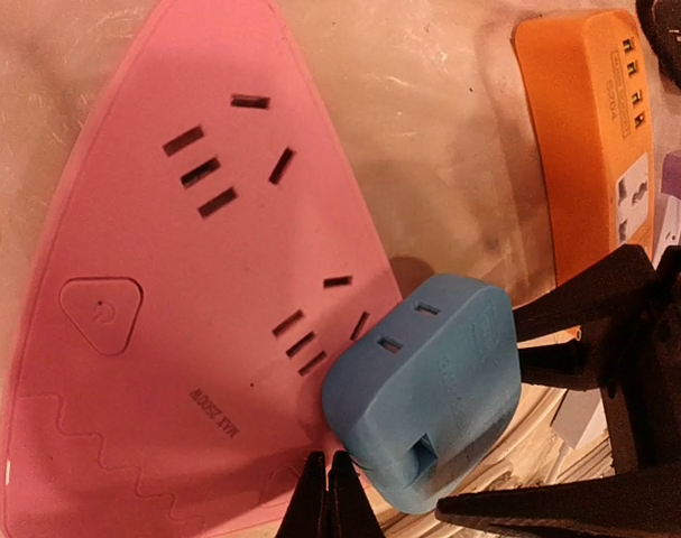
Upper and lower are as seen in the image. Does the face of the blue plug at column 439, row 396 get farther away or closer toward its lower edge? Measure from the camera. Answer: Farther away
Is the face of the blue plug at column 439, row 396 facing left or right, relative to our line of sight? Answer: Right
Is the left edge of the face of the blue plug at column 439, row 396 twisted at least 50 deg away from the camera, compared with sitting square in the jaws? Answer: No
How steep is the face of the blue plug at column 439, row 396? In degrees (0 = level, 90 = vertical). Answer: 11 deg
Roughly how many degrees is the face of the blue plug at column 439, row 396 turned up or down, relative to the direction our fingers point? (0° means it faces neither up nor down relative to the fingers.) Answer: Up by 14 deg
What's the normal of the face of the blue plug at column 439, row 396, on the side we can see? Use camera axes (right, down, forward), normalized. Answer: (0.53, 0.18, -0.83)
